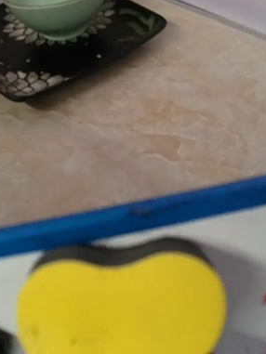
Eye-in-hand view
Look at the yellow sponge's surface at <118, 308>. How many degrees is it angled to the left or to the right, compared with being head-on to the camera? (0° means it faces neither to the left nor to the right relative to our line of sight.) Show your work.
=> Normal (right, down, forward): x=-0.04, y=-0.08, z=-1.00
Result: to the left by 4 degrees
